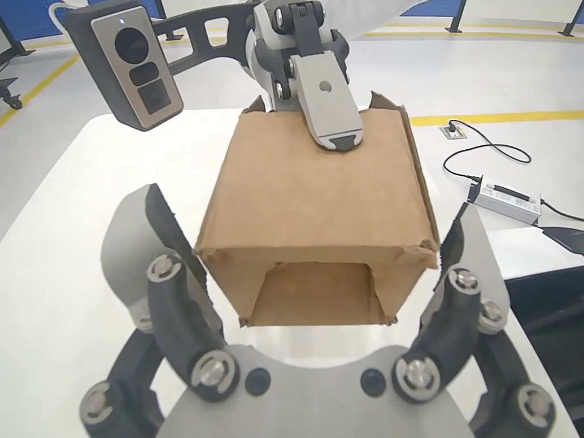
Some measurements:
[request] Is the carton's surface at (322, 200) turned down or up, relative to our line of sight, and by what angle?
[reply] up by 35 deg
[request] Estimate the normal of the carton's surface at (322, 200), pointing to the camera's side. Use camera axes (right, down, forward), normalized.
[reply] x=-0.10, y=-0.51, z=-0.85
